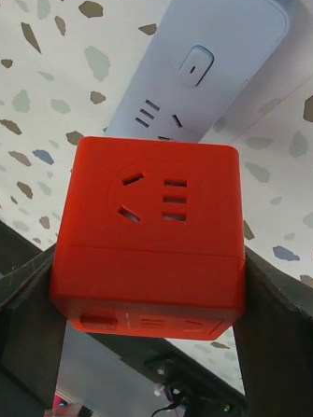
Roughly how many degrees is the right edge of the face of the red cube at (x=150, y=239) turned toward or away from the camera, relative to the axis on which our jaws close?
Away from the camera by 2 degrees

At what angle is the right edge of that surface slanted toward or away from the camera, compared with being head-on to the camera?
Away from the camera by 2 degrees

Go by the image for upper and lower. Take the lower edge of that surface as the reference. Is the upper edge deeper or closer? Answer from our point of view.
Deeper

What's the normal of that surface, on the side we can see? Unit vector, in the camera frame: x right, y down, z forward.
x=0.04, y=-0.42, z=-0.91

